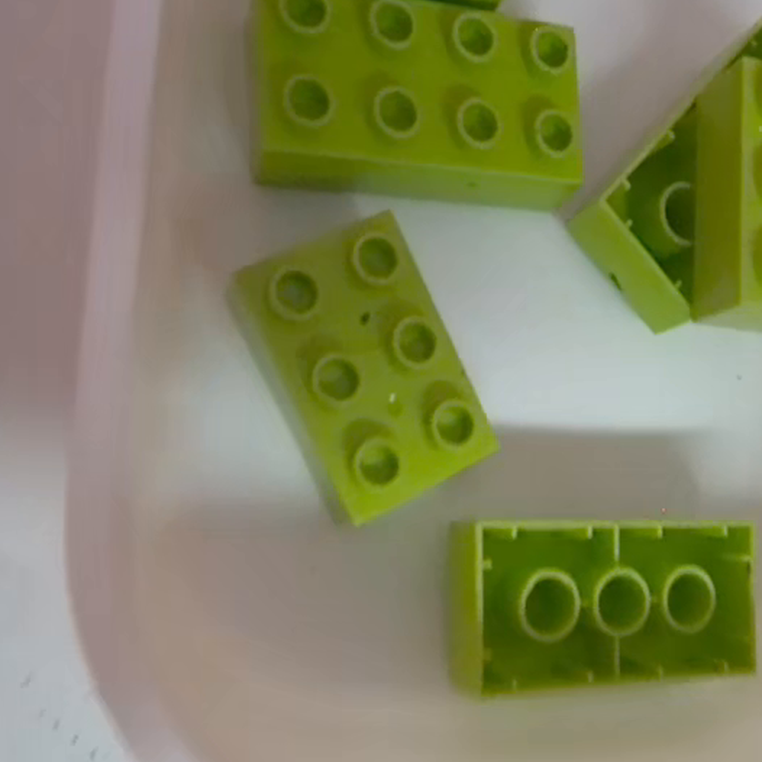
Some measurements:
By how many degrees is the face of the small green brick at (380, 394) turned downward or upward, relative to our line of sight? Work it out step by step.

Normal (right, down, forward): x=0.19, y=-0.16, z=-0.97
Result: 8° upward

